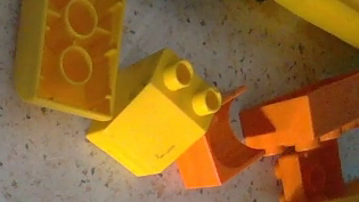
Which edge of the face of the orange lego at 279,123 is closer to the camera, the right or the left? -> right
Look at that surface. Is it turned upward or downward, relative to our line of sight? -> down
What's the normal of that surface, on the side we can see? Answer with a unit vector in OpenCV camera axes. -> (-0.66, 0.19, -0.73)
